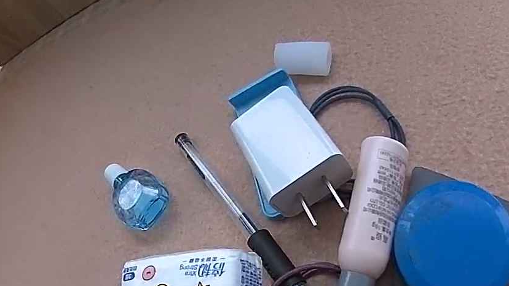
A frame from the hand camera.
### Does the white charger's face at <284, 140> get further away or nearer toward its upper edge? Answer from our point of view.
further away

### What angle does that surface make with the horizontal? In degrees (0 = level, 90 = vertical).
5 deg

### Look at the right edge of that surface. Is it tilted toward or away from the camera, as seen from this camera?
toward

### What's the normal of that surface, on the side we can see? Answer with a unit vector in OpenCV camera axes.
x=-0.48, y=-0.47, z=-0.74

